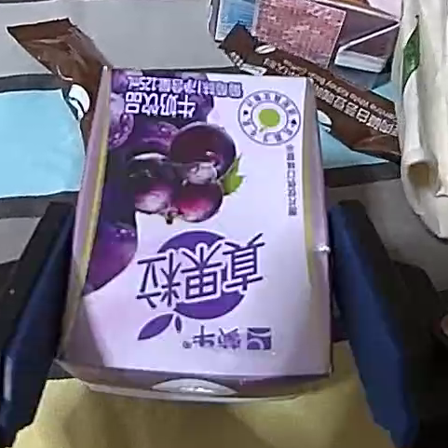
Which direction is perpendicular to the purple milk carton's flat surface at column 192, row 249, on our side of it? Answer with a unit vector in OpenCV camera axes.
x=0.11, y=-0.40, z=-0.91
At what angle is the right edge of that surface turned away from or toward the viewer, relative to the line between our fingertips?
3° away from the viewer
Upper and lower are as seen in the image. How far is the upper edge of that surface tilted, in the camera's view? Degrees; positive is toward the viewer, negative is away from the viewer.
-21
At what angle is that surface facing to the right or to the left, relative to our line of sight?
4° to the right
